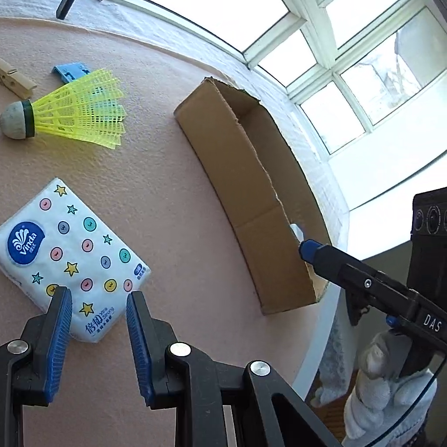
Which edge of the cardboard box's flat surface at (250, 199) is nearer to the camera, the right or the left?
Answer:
The right edge.
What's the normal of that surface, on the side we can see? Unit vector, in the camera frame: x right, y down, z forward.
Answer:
(-0.54, 0.21, -0.81)
